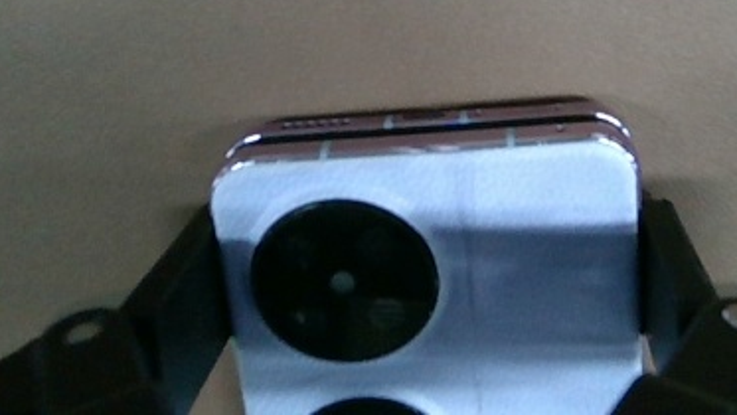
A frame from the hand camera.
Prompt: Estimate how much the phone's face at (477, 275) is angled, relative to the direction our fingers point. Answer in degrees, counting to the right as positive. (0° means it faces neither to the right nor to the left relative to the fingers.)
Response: 3

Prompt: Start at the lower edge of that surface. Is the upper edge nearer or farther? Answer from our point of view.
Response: nearer

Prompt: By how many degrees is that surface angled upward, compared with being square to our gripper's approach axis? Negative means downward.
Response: -3

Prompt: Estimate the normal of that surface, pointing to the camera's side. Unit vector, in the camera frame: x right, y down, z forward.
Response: (-0.07, 0.48, -0.87)

